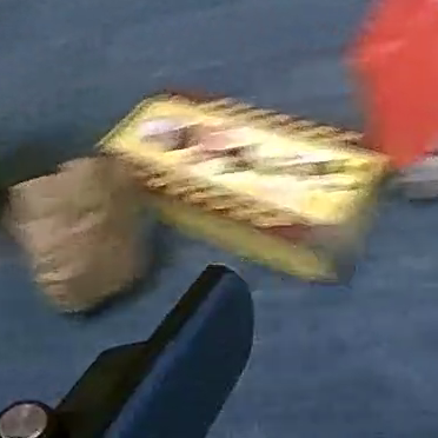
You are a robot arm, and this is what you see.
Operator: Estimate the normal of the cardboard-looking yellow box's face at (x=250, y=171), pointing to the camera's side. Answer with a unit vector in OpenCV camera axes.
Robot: [-0.30, -0.67, -0.68]
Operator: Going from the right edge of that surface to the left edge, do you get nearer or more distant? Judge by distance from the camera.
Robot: More distant.
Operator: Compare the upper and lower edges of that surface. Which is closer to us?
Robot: Lower.
